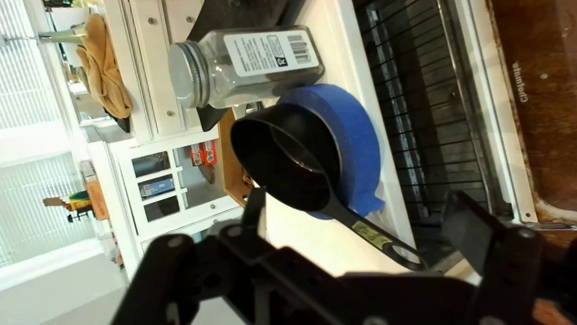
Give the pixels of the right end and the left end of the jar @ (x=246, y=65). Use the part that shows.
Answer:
(x=320, y=48) and (x=171, y=83)
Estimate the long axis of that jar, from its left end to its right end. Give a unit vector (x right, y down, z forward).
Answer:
[0.82, -0.35, 0.46]
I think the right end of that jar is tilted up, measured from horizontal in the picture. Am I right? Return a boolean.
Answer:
True
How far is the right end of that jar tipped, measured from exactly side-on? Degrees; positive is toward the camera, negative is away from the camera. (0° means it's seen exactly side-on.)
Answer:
-27
